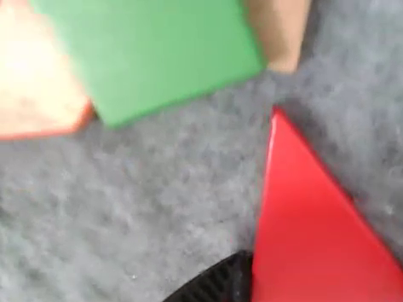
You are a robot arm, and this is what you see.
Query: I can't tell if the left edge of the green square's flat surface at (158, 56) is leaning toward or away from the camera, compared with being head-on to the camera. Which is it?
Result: Away
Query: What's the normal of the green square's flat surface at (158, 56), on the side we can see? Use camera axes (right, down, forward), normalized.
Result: x=-0.23, y=0.33, z=-0.91
